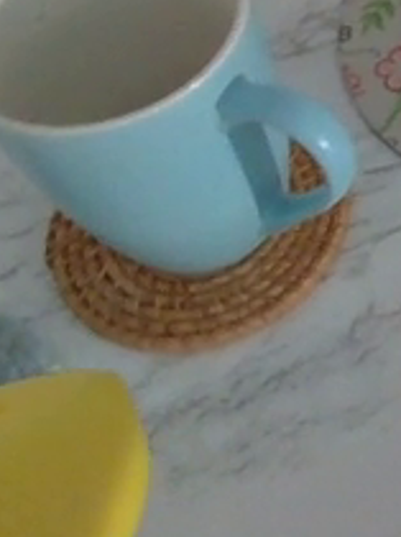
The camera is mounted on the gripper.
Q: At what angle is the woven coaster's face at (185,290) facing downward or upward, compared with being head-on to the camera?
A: Upward by 29 deg
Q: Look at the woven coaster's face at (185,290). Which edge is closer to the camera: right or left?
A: The right edge
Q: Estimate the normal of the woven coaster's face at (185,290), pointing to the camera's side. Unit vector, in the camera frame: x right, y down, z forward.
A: (-0.30, -0.47, -0.83)
